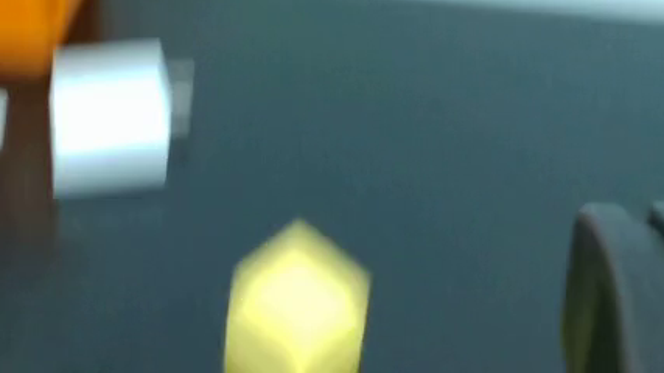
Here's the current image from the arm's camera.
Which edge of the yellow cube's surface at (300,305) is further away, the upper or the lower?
Upper
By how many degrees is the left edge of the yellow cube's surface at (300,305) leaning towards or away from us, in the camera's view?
8 degrees towards
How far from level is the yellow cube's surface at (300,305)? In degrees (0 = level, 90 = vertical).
2 degrees
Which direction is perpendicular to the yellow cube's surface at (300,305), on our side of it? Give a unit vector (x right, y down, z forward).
(0.12, -0.71, -0.69)
